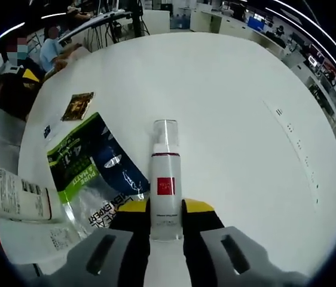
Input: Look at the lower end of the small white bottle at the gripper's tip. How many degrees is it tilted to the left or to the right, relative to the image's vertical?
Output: Right by 1°.
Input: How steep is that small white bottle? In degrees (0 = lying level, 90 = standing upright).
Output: 5°.
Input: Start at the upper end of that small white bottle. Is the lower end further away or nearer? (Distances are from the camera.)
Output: Nearer.
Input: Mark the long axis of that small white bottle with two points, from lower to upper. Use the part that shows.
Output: <167, 240> and <164, 119>
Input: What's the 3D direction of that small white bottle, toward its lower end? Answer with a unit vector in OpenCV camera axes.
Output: x=0.03, y=0.86, z=-0.51
